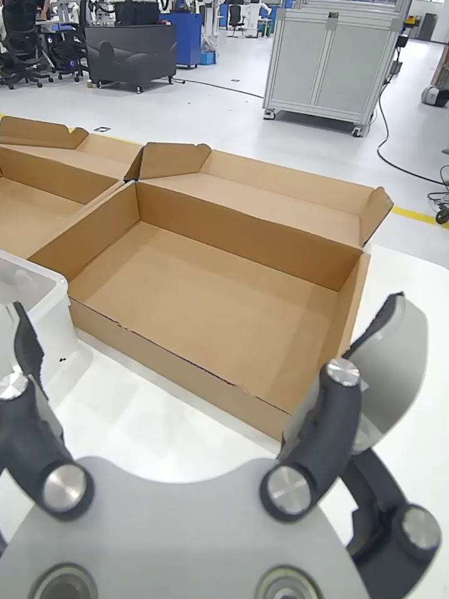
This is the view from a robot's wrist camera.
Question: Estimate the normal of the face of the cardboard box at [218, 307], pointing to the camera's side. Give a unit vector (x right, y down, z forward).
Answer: [0.08, -0.64, -0.76]

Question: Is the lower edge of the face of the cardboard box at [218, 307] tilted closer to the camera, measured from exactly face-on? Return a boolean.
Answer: True

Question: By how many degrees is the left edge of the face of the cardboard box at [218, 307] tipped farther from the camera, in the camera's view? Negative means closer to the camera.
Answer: -5

